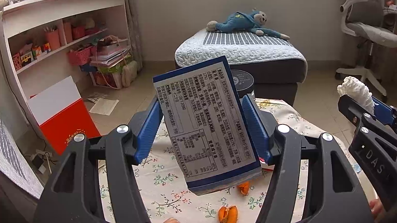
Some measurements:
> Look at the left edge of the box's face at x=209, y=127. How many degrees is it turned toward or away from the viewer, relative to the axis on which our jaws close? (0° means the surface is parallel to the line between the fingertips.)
1 degree away from the viewer
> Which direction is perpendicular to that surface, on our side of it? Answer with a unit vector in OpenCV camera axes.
x=-0.03, y=0.02, z=-1.00
